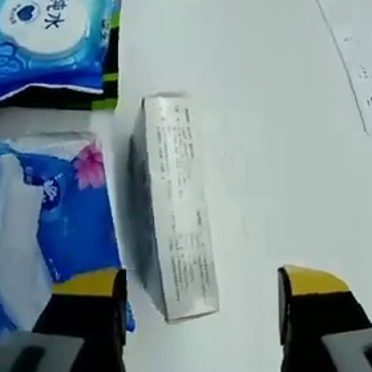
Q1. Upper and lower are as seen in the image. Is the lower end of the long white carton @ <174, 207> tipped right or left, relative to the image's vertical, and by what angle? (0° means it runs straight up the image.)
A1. 8° right

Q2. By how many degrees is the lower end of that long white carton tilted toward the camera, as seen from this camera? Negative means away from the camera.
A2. 5

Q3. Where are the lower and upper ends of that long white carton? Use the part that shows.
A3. <191, 318> and <161, 93>

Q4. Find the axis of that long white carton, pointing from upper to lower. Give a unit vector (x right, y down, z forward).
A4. (0.13, 0.98, -0.14)

